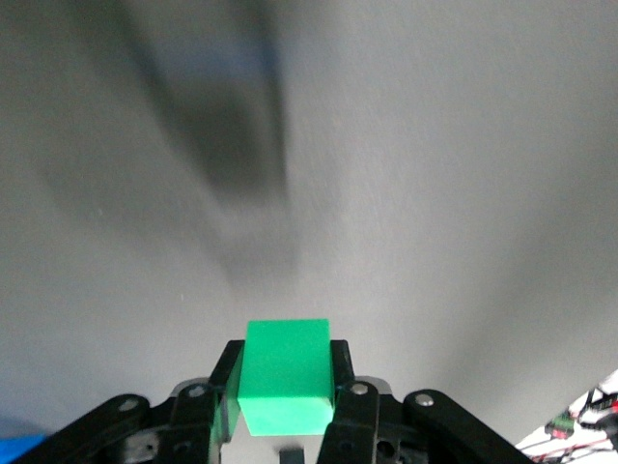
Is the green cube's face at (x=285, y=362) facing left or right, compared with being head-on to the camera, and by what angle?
6° left
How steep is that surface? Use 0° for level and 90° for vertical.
84°
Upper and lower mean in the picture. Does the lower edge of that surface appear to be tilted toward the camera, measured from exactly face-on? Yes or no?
Yes
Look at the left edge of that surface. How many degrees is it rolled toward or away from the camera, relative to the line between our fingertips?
1° away
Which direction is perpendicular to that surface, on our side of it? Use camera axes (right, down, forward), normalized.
(-0.04, -0.76, -0.64)
